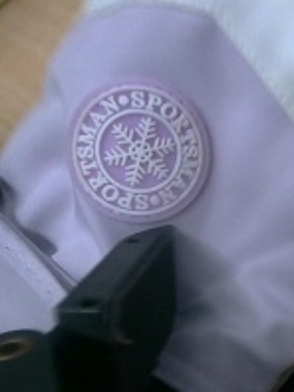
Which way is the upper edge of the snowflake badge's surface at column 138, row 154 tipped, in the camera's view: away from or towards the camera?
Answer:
Away from the camera.
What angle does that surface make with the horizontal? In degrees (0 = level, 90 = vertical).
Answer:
24 deg.
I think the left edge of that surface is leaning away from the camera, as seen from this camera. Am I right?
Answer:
Yes.
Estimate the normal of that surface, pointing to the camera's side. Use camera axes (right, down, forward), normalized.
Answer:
(-0.35, -0.15, -0.92)
